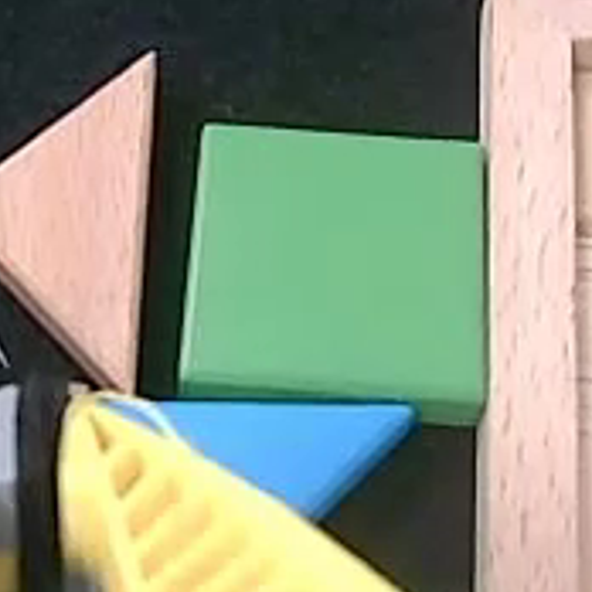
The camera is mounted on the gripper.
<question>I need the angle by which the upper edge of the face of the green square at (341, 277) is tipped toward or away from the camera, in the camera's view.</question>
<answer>24° away.</answer>
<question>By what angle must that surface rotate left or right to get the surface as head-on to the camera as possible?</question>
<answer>Turn it 7° left.</answer>
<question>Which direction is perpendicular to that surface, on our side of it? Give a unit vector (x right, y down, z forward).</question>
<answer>[0.08, -0.39, -0.92]</answer>
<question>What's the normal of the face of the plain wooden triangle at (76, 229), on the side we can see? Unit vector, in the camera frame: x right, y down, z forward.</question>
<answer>[0.09, -0.41, -0.91]</answer>
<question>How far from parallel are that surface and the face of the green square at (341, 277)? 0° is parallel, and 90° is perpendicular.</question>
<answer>2°.</answer>
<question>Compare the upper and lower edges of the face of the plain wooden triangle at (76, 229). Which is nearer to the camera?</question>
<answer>Lower.</answer>
